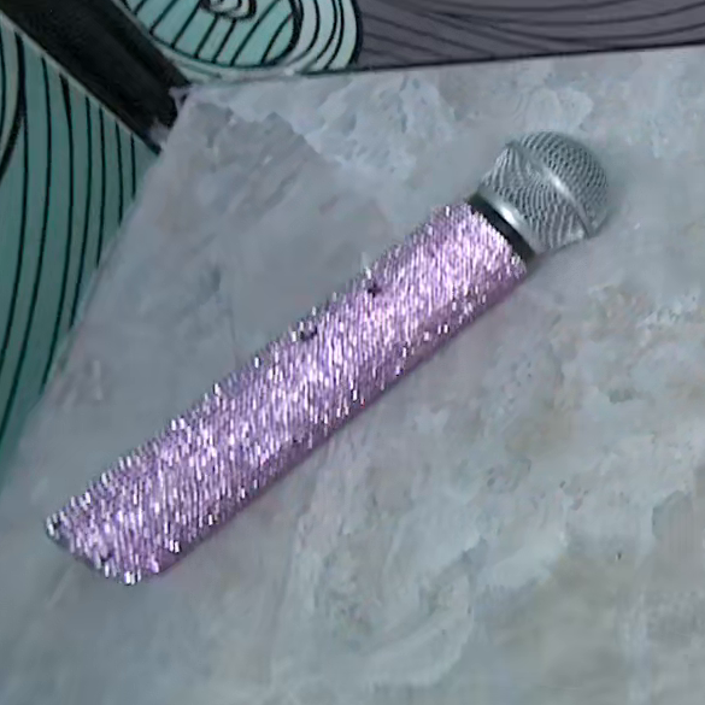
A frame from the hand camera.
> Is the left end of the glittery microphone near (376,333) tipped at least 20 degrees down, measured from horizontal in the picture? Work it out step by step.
Ends: left (88,564); right (596,158)
Result: yes
